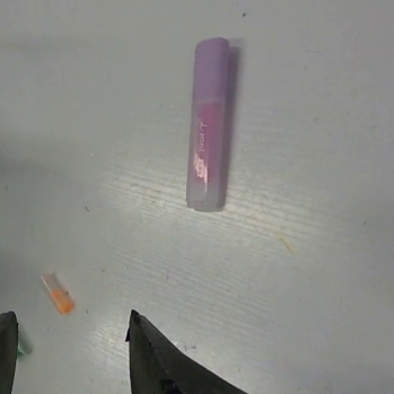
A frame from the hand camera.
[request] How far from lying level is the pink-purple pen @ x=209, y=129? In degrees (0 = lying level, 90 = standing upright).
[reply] 3 degrees
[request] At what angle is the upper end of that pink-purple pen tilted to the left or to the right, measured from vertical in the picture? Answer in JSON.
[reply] {"direction": "right", "degrees": 3}
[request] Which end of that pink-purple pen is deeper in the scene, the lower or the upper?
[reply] Upper
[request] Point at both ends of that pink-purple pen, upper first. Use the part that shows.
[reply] x=214, y=37 and x=204, y=211
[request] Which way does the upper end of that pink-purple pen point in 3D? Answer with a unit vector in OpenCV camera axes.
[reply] (0.04, -0.99, 0.12)
